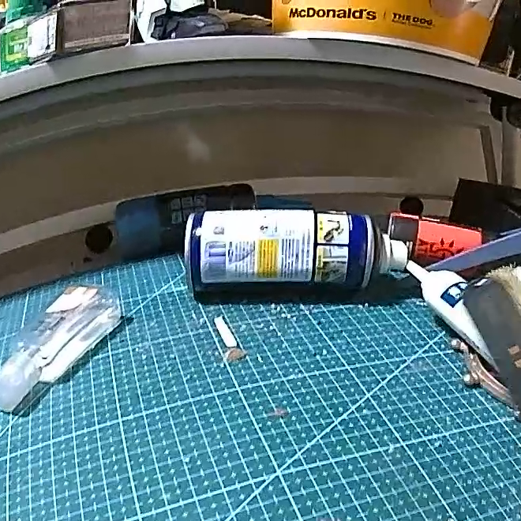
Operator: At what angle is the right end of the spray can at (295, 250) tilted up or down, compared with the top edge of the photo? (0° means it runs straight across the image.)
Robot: 2° down.
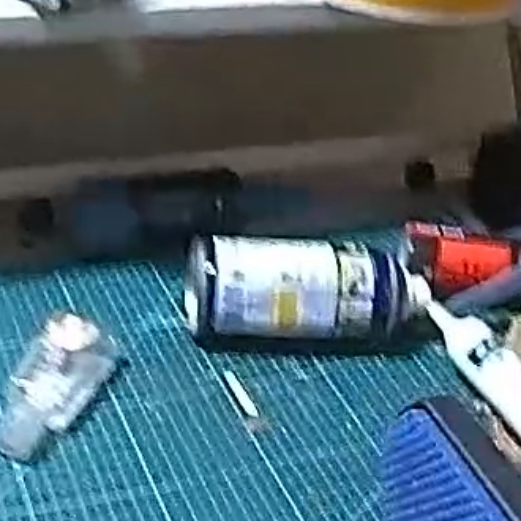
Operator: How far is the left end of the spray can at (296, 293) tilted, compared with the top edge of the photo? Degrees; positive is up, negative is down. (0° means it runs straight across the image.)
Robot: 5
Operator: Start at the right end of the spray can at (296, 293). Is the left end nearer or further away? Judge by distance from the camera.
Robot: Nearer.
